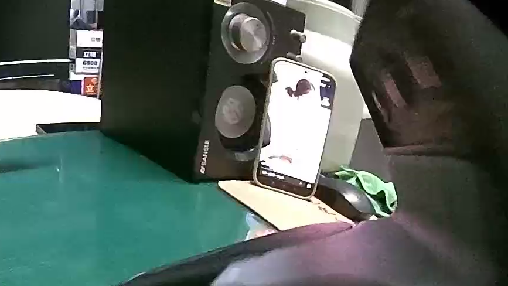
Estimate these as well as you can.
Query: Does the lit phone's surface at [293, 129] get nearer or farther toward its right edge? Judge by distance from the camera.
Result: farther
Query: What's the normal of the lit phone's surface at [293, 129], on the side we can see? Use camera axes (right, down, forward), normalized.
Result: x=0.17, y=0.16, z=-0.97
